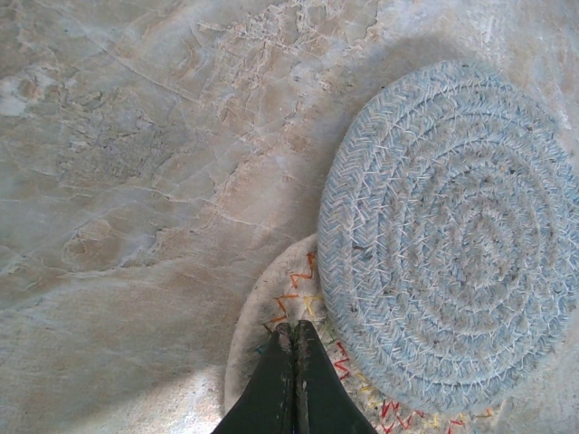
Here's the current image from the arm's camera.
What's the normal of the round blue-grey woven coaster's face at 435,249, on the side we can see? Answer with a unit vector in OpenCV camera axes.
[0.39, 0.00, -0.92]
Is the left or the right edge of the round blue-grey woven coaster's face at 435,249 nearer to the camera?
Left
